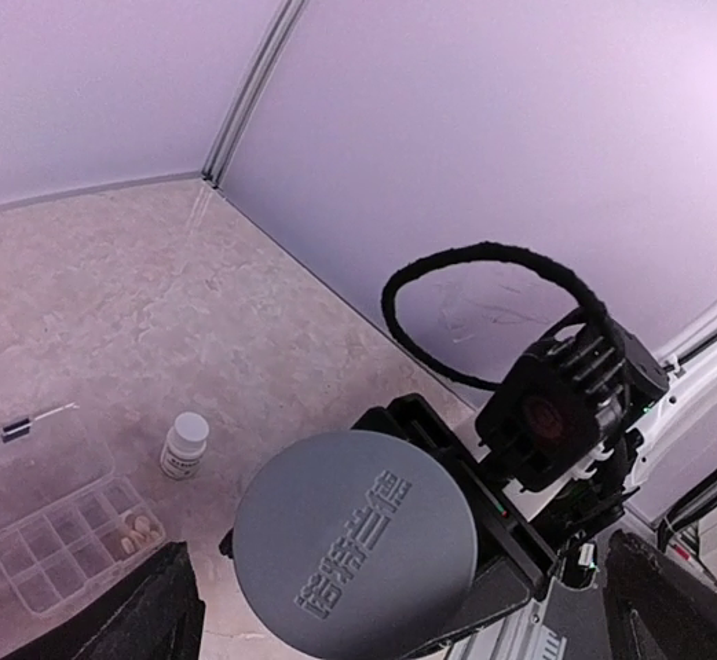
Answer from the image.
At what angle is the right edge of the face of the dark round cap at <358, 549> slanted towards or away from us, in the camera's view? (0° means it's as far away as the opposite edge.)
1 degree away
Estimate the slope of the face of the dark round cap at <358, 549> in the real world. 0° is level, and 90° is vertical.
33 degrees
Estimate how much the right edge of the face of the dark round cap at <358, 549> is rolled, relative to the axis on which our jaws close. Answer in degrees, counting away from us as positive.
6
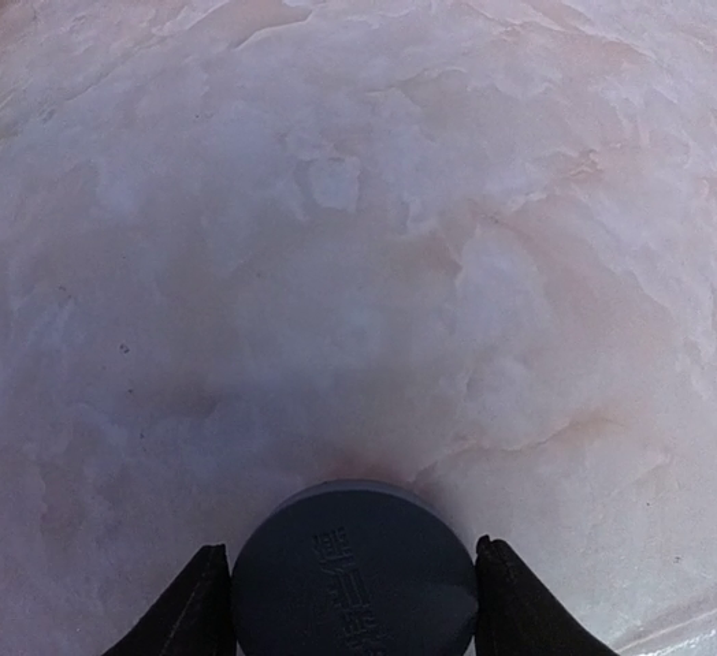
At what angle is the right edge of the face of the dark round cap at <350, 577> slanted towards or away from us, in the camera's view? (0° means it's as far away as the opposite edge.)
3 degrees towards
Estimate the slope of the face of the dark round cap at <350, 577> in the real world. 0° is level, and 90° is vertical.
12 degrees
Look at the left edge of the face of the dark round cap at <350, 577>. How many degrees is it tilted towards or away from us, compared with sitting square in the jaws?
2 degrees away
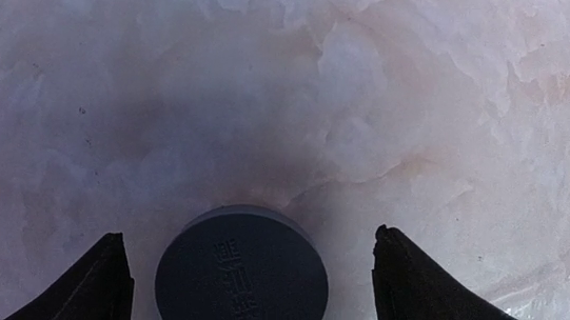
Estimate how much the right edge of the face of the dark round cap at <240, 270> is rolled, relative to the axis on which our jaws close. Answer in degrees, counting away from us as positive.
0
